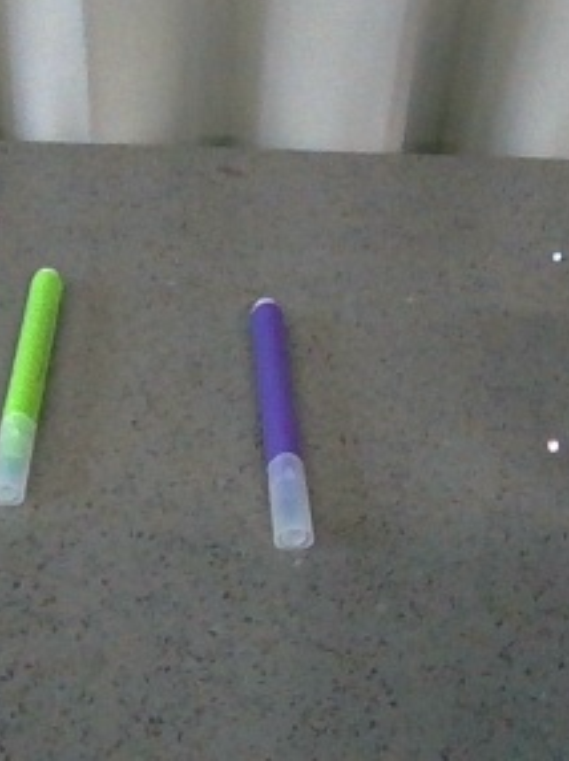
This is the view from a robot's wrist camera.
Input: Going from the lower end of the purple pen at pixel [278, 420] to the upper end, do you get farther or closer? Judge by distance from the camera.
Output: Farther
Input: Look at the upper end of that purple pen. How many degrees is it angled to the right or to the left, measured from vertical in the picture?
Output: 7 degrees to the left
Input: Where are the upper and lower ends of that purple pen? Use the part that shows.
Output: [263, 299] and [295, 549]
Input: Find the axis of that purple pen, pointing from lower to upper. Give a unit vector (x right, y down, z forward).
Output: (-0.10, -0.73, 0.68)
